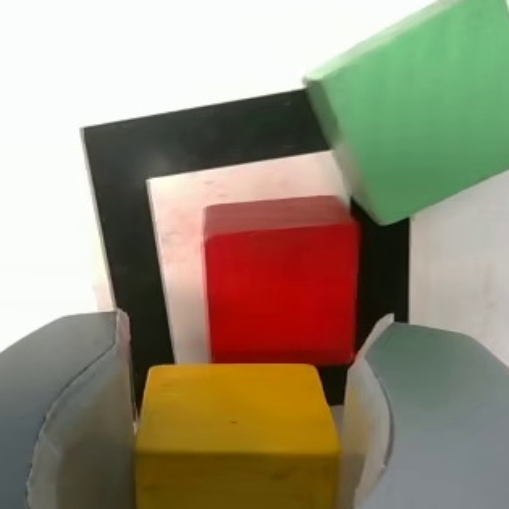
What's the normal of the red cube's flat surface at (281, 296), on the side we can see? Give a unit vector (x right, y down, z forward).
x=0.06, y=0.25, z=-0.97
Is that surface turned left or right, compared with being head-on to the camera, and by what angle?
6° right
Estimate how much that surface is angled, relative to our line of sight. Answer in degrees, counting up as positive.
-18
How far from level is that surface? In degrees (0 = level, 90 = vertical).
1°
